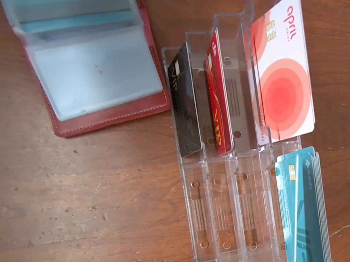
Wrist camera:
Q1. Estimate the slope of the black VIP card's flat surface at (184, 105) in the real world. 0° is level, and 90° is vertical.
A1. 61 deg

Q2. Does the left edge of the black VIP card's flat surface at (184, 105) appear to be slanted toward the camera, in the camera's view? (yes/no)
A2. no

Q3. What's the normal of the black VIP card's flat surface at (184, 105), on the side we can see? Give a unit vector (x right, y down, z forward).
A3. (-0.96, 0.01, -0.29)

